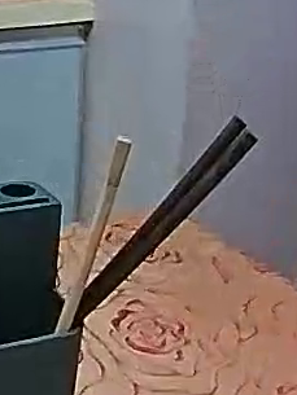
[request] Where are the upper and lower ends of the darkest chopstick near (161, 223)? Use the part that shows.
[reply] (248, 127) and (71, 316)
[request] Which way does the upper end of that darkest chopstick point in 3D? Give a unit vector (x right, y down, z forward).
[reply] [0.68, -0.72, -0.17]
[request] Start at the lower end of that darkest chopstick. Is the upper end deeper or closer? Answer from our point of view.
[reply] Closer
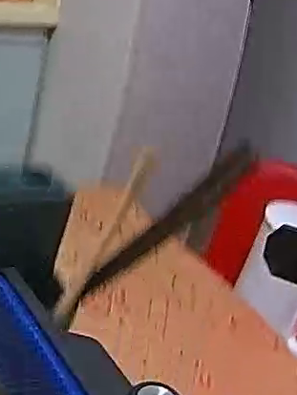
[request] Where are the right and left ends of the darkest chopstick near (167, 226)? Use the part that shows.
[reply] (253, 151) and (74, 294)
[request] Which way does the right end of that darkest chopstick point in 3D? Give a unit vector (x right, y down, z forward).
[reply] [0.80, -0.59, -0.09]
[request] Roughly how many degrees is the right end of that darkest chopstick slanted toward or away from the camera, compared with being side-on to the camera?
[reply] 5 degrees toward the camera
